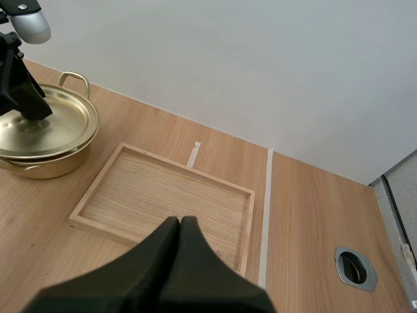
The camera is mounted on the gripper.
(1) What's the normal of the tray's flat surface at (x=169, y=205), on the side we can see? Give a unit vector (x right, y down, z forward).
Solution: (0.27, -0.63, -0.73)
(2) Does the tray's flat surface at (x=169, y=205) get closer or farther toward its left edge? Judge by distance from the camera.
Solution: Closer.
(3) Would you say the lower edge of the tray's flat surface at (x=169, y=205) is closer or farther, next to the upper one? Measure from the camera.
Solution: Closer.
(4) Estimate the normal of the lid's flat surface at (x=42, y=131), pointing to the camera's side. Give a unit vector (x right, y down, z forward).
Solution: (0.32, -0.59, -0.74)
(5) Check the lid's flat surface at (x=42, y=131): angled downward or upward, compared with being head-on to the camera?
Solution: Upward.
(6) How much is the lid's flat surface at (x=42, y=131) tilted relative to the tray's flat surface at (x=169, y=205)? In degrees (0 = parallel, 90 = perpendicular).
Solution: 4°.
